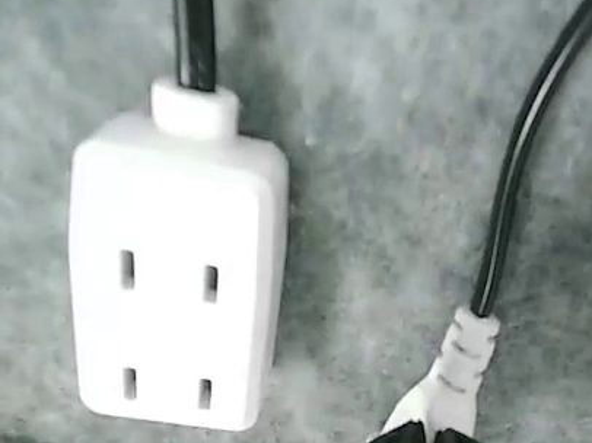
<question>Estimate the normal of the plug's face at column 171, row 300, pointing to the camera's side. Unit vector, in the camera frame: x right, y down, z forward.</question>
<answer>x=-0.20, y=0.35, z=-0.91</answer>
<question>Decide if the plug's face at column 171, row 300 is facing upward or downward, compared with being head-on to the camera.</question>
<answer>down</answer>
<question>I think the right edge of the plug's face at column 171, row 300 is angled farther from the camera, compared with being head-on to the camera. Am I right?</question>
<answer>no</answer>
